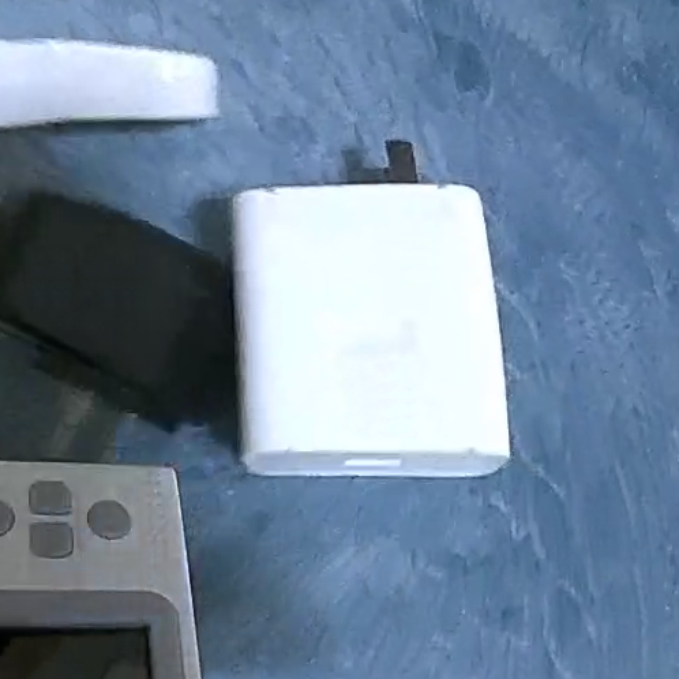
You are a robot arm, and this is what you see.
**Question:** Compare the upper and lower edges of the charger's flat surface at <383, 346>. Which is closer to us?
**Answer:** Lower

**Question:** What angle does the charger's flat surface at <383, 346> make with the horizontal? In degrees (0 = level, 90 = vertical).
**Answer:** 7 degrees

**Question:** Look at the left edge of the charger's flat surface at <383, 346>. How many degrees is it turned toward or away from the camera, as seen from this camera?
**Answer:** 7 degrees toward

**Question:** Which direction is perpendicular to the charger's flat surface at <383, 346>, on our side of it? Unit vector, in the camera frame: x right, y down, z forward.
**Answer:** x=0.07, y=-0.17, z=-0.98

